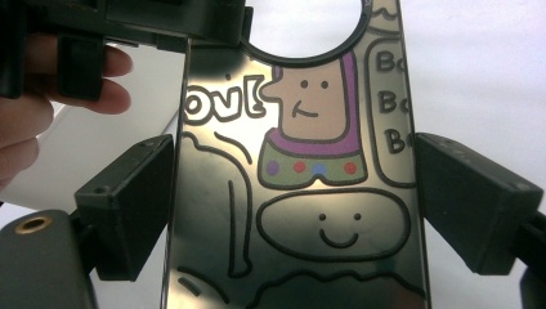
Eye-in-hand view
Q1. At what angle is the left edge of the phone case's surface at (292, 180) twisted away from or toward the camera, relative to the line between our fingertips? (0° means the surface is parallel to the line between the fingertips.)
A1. 4 degrees away

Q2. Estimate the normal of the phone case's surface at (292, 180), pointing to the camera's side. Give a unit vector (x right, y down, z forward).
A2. [-0.06, -0.19, -0.98]

